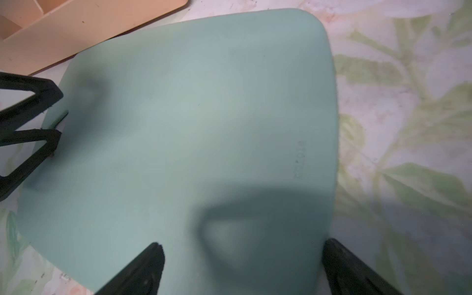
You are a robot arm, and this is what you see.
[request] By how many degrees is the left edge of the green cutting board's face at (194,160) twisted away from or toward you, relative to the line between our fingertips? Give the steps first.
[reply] Normal (right, down, forward): [-0.29, -0.24, -0.93]
Line between the fingertips: [1.00, 0.01, 0.00]
Result: 17° away from me
